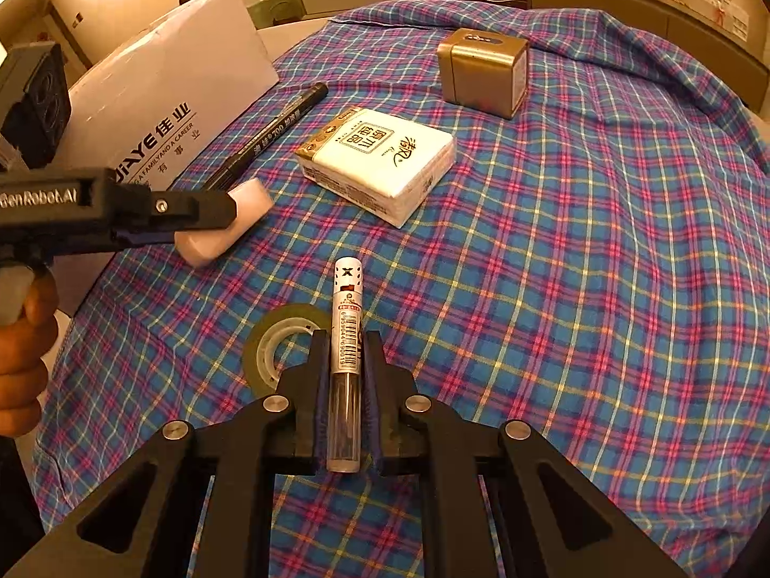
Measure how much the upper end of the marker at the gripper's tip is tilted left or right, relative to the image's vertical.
Right by 1°.
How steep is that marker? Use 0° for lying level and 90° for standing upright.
1°.
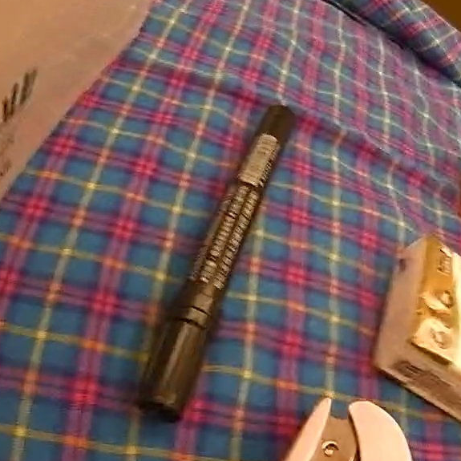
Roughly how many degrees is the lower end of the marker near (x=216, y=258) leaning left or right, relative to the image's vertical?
Left by 23°.
